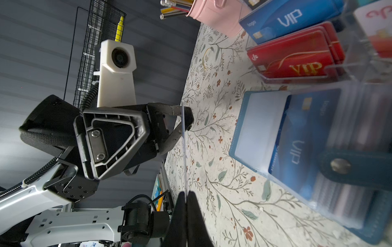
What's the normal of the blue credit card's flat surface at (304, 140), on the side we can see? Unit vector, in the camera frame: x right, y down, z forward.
(-0.96, -0.24, -0.13)

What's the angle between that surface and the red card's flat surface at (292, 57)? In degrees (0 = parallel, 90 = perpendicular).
64 deg

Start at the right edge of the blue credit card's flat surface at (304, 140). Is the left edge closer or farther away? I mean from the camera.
farther away

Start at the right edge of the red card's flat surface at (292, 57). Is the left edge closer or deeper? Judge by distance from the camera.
deeper

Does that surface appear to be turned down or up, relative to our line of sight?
down

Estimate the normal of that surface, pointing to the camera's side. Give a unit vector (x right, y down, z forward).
(-0.64, 0.76, -0.05)

